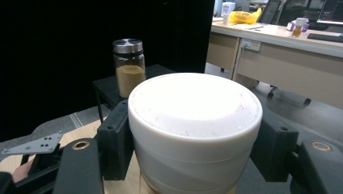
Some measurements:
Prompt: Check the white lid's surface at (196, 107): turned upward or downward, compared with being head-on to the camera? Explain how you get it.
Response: Normal (right, down, forward): x=0.02, y=-0.84, z=-0.54
Result: up

